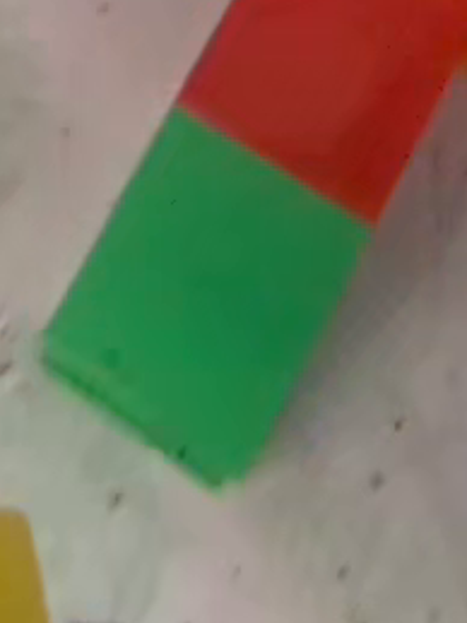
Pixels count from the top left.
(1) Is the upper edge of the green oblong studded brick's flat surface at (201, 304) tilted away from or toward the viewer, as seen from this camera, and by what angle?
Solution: Away by 10°
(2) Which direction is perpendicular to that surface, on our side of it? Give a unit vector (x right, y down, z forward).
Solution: (0.15, -0.17, -0.98)
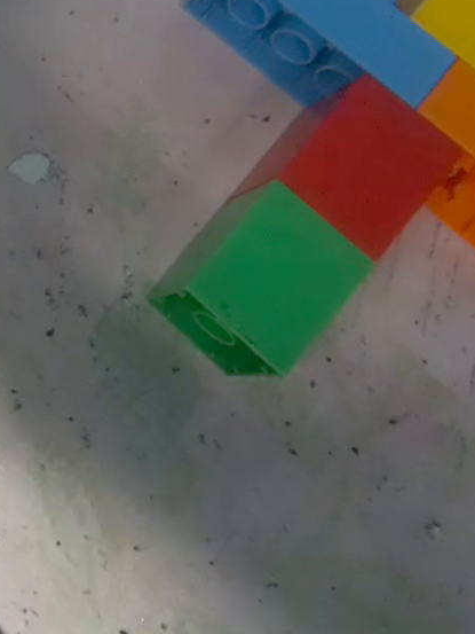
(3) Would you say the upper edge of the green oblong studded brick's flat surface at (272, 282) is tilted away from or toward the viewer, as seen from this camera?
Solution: Away
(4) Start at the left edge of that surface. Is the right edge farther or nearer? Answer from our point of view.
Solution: Farther
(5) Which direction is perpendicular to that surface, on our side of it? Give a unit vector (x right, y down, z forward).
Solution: (0.43, -0.09, -0.90)
